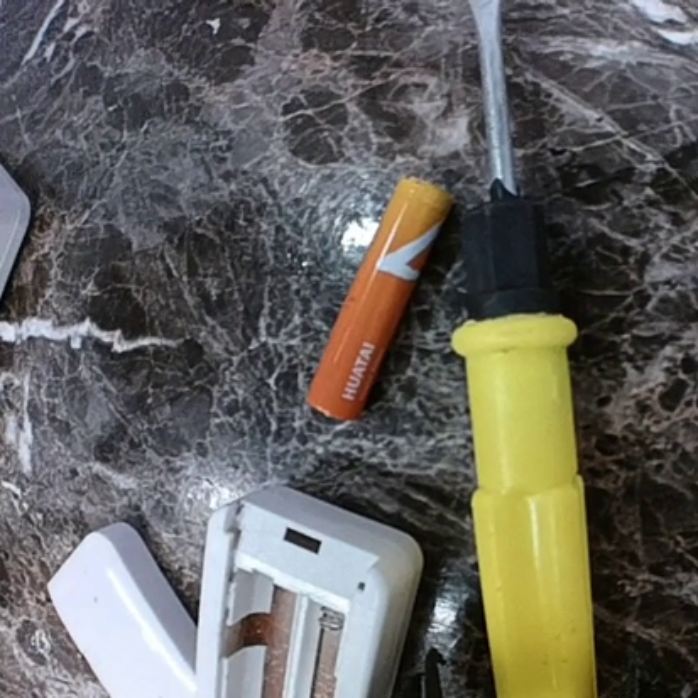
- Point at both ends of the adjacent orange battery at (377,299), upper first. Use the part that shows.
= (429,183) and (331,417)
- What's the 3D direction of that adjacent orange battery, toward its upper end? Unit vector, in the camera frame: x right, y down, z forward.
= x=0.36, y=-0.92, z=-0.15
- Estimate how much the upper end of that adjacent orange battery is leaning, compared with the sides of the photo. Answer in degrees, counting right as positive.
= 23
